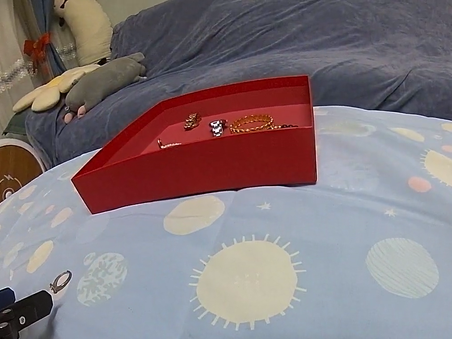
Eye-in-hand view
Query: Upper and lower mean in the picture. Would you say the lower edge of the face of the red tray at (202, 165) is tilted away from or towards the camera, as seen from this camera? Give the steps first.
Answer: Normal (right, down, forward): x=-0.20, y=0.52, z=-0.83
Result: away
